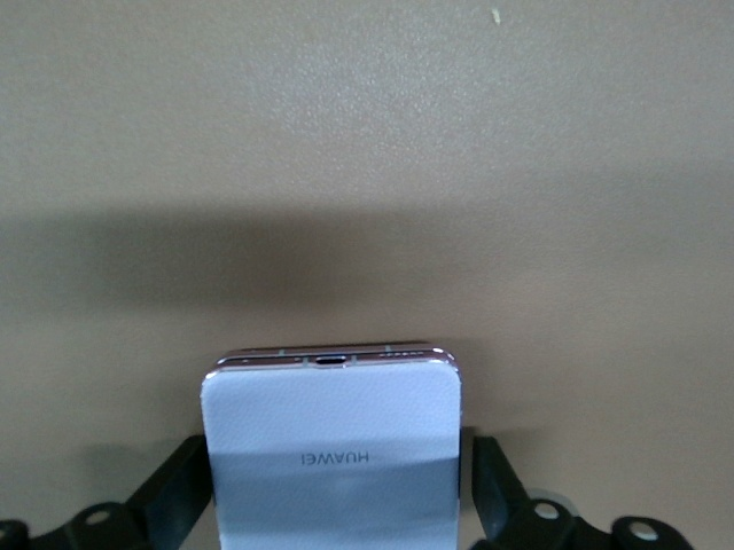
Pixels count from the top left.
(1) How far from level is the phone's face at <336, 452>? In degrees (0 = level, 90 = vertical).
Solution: 2°.
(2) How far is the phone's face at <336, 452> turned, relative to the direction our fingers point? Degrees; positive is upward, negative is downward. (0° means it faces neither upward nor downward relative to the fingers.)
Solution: -5
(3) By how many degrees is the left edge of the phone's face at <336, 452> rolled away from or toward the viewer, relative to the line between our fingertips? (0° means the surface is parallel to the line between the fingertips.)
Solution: Toward by 5°.
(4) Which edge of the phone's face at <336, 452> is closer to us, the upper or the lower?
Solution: Upper.
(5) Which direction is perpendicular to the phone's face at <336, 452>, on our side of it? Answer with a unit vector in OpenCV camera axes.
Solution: [0.08, 0.17, -0.98]
